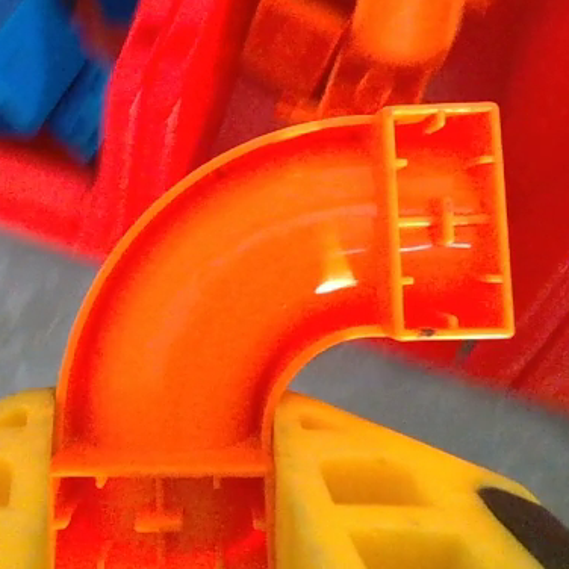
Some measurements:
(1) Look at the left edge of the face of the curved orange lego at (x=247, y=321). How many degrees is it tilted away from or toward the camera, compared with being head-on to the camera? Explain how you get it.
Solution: Normal (right, down, forward): (0.16, 0.06, -0.99)
Result: 6 deg toward the camera
